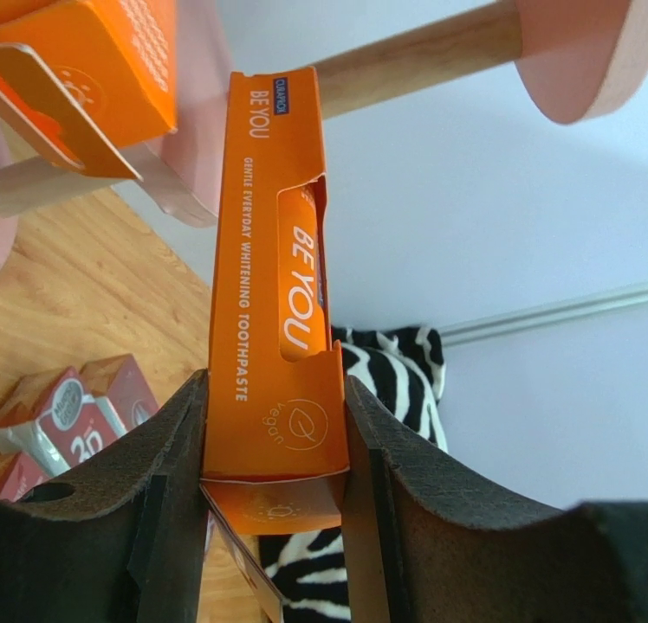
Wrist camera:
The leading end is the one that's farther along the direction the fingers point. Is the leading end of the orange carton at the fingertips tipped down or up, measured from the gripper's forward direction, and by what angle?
Up by 4 degrees
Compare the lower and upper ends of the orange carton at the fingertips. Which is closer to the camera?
The lower end
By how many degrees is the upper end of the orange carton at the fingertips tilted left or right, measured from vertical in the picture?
0 degrees
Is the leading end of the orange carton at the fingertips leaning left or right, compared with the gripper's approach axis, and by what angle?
Left by 1 degree
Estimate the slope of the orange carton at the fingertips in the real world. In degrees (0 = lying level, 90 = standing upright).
2 degrees
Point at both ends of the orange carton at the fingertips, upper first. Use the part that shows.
(x=273, y=67) and (x=270, y=533)
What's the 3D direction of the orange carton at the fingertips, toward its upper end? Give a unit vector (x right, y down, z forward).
x=-0.05, y=-0.81, z=0.59
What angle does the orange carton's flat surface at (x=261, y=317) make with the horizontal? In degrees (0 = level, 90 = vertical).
74 degrees
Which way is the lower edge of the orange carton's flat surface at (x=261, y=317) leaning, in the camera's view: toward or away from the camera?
Toward the camera
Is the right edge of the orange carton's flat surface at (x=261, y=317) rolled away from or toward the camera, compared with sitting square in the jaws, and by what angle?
Toward the camera by 3 degrees
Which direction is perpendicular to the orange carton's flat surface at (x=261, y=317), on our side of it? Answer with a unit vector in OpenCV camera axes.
x=0.02, y=-0.58, z=-0.81
